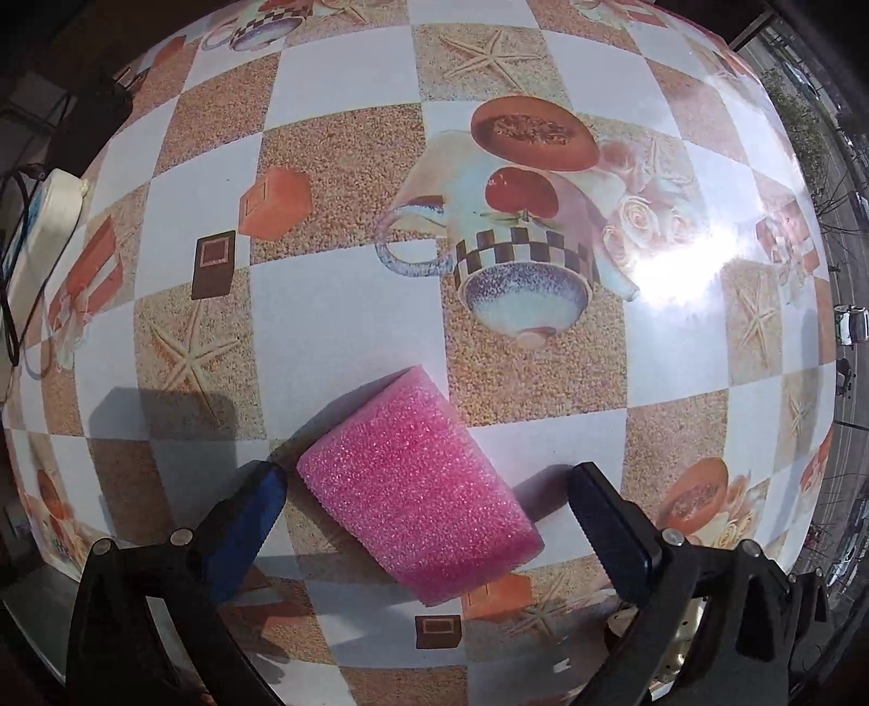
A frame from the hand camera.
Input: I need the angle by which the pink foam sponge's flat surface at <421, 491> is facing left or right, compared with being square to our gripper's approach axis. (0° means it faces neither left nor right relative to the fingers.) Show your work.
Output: Normal (right, down, forward): (-0.01, 0.08, -1.00)
Fingers: (-0.03, -0.21, 0.98)
Result: 3 degrees left.
